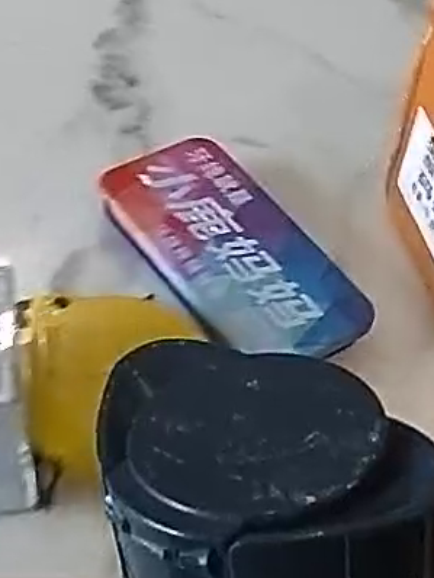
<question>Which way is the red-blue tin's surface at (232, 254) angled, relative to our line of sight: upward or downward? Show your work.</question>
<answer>Normal (right, down, forward): [0.08, -0.68, -0.73]
Result: up</answer>
